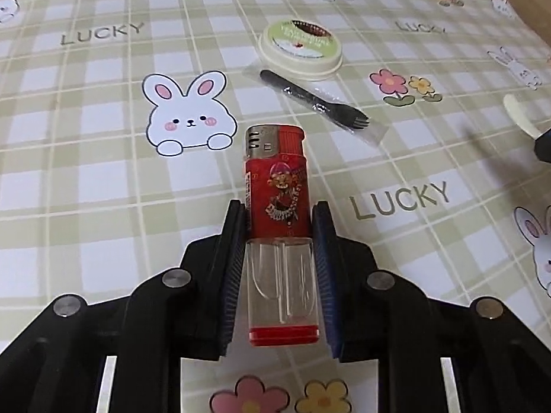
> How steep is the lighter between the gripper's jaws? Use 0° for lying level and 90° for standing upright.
14°
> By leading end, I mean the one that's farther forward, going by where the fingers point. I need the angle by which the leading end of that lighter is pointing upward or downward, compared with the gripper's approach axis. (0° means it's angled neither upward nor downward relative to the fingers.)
Upward by 44°
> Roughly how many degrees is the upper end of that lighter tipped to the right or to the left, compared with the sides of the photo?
To the left by 3°
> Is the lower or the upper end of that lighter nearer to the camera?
The lower end
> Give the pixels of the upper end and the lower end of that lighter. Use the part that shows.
column 273, row 124 and column 285, row 345
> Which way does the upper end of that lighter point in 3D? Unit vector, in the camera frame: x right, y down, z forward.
(-0.05, -0.96, 0.28)
